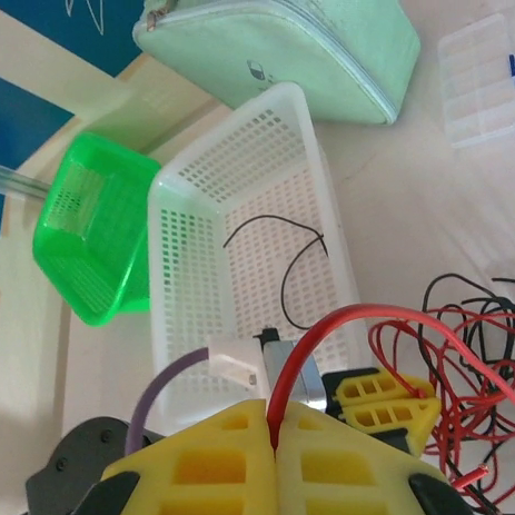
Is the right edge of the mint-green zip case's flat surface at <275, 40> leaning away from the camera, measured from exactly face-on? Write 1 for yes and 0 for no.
0
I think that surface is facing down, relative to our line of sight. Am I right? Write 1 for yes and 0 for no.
1
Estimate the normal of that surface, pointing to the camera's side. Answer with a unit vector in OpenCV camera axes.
x=-0.32, y=0.95, z=0.00
